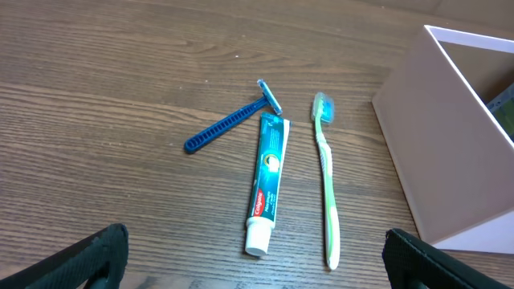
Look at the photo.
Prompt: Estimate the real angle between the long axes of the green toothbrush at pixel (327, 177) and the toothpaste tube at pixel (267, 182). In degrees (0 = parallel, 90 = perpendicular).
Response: 5 degrees.

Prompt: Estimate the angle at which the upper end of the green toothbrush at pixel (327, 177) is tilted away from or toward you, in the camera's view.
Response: 35 degrees away.

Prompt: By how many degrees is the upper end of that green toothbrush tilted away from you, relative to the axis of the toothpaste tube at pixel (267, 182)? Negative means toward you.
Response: -4

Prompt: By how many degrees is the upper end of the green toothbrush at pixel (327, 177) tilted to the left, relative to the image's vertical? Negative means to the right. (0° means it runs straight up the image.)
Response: 5

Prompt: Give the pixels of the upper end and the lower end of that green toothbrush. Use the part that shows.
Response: (319, 92) and (335, 269)

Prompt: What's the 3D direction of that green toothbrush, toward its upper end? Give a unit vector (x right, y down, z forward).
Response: [0.08, -0.78, 0.62]

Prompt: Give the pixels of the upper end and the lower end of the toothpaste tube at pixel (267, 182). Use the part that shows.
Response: (277, 114) and (255, 255)

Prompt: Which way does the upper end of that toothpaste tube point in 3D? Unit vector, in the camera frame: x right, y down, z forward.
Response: [0.15, -0.73, 0.66]

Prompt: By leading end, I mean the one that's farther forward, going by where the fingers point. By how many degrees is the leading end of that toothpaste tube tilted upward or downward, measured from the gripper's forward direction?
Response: 22 degrees up.

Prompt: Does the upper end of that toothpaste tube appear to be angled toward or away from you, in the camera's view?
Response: Away.

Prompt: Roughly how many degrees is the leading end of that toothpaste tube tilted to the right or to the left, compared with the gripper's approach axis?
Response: 9 degrees right.

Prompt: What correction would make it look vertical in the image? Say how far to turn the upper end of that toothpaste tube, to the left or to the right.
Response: Turn it 9 degrees left.

